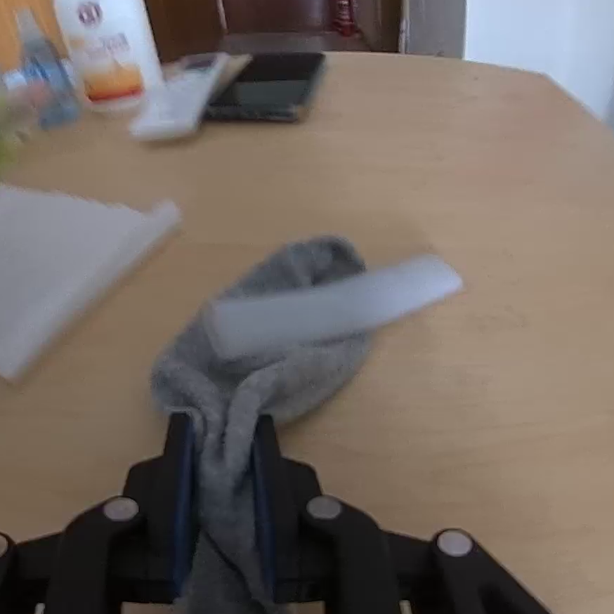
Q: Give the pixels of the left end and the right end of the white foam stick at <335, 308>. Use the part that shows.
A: <209, 342> and <459, 272>
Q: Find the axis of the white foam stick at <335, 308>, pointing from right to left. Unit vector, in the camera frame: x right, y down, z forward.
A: (-0.88, 0.24, -0.41)
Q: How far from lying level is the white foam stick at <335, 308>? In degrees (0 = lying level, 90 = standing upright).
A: 9 degrees
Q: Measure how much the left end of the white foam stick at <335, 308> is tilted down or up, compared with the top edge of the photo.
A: down by 16 degrees
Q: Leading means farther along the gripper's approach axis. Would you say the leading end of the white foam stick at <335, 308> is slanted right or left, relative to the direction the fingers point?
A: right
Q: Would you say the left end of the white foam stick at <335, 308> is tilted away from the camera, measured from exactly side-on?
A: no
